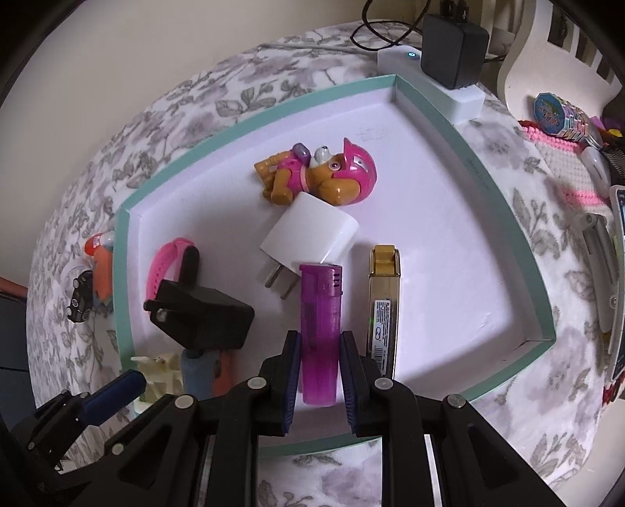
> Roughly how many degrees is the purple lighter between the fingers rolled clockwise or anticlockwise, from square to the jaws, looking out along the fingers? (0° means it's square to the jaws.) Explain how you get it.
Ends: upper (320, 264); lower (320, 405)
Axis, lower to upper (right, down, forward): (0.00, -1.00, -0.03)
Fingers: (0.02, -0.17, 0.99)
Result: 0°
